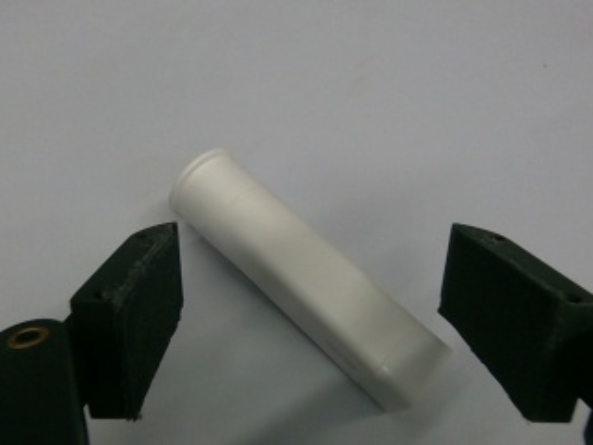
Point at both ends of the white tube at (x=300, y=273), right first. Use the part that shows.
(x=424, y=388) and (x=188, y=167)
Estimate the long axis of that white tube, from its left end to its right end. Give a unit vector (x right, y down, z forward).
[0.72, 0.64, -0.28]
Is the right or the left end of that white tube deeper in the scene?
The left end.
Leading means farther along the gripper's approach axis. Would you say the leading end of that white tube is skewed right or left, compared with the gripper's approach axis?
Left.
